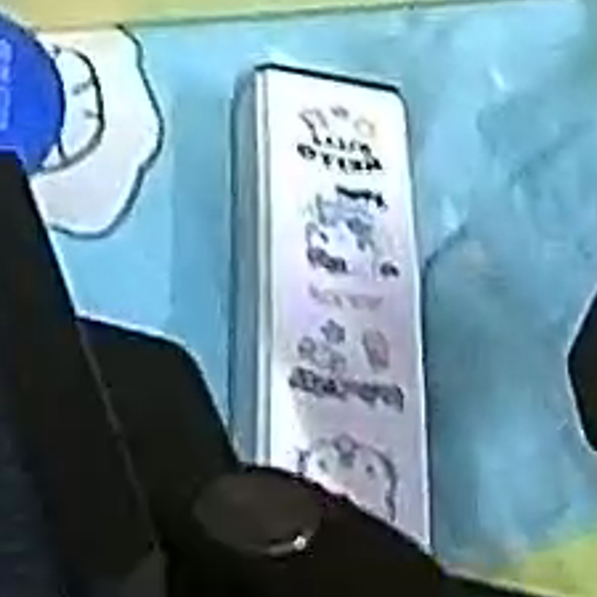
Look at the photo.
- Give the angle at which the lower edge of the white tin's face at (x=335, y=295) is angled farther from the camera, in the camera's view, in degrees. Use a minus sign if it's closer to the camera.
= -32
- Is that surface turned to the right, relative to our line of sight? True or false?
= true
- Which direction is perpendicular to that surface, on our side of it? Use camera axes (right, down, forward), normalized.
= [0.41, -0.48, -0.78]
